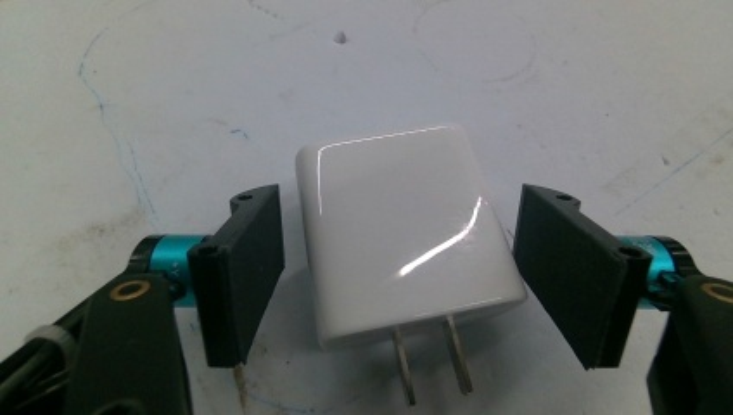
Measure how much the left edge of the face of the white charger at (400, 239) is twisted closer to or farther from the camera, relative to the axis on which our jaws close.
Closer by 1°
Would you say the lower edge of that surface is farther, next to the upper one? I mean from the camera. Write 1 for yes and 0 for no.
0
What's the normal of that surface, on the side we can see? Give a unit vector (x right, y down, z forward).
[0.02, -0.40, -0.92]
